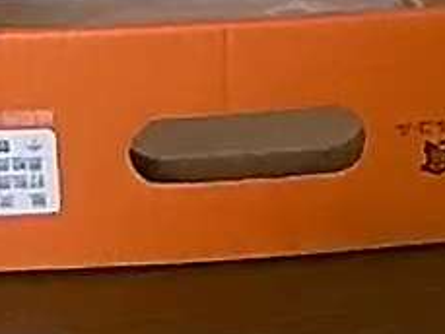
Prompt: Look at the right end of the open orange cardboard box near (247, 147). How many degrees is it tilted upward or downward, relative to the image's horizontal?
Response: upward by 4 deg

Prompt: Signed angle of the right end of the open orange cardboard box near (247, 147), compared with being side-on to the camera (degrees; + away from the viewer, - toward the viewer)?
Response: -6

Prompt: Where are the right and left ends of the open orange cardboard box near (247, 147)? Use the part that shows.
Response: (365, 139) and (128, 153)

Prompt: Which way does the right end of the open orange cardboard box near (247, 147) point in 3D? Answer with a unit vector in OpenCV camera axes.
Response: x=0.99, y=-0.06, z=-0.12

